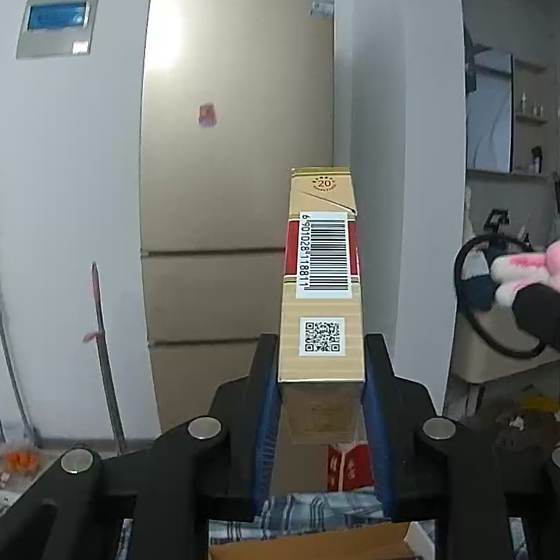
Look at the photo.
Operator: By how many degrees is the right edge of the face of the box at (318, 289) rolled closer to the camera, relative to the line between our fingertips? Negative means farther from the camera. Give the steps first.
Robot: Normal (right, down, forward): (-0.08, -0.60, -0.79)
Line between the fingertips: (1.00, 0.01, -0.08)
Result: 1
